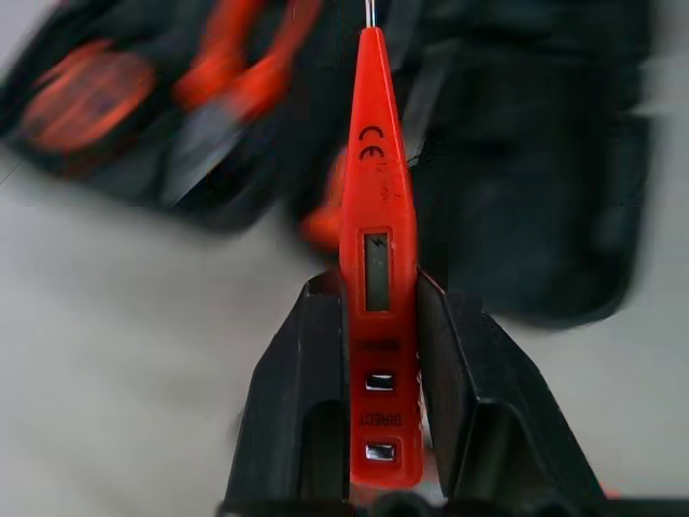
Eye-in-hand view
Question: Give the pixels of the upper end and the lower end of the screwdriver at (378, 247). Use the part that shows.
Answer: (371, 0) and (384, 487)

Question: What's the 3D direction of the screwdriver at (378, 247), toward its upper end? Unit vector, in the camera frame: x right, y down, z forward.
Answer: x=-0.03, y=-1.00, z=0.02

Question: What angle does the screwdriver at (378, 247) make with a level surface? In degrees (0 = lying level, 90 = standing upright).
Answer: 19 degrees

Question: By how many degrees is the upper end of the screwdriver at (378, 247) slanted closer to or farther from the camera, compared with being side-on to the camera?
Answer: Farther by 3 degrees

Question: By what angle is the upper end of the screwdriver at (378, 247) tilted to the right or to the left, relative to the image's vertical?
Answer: Left by 2 degrees

